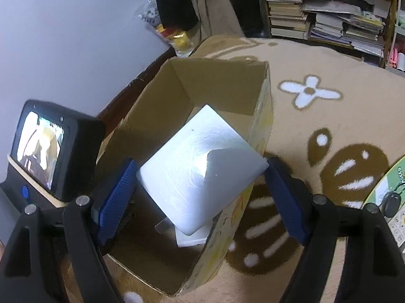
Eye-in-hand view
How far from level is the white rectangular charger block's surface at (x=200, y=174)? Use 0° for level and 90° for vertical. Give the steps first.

Normal (right, down, forward): [-0.18, -0.17, -0.97]
Up: [-0.31, -0.42, -0.85]
Result: 18 deg

